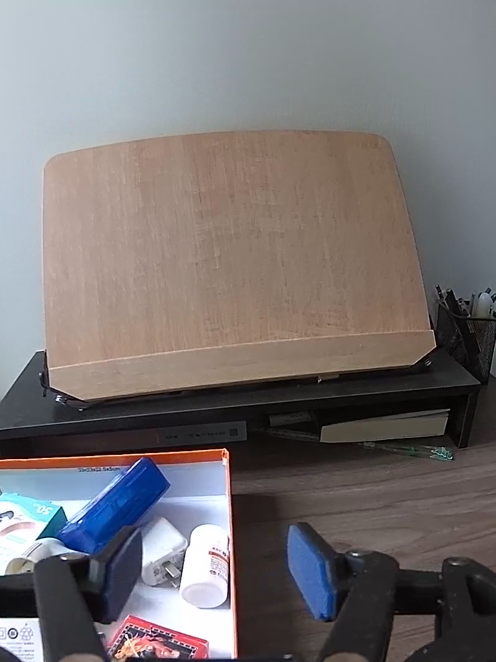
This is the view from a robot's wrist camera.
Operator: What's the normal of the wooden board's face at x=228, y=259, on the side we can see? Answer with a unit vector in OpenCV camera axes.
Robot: x=0.10, y=-0.17, z=-0.98
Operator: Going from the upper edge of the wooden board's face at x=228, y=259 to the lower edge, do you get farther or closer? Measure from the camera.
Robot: Closer
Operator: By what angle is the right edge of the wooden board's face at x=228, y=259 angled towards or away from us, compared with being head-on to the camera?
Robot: 4 deg away
